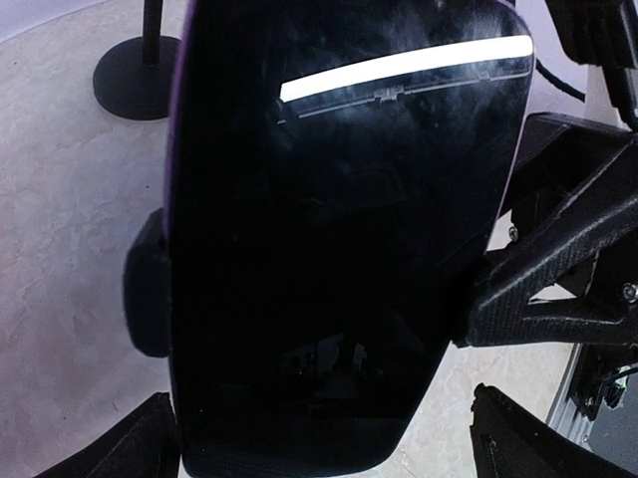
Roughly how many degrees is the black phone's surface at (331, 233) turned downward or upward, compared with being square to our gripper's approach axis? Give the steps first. Normal (right, down, forward): (0.20, 0.39, -0.90)
Fingers: (0.00, -0.44, 0.90)
Result: upward by 2°
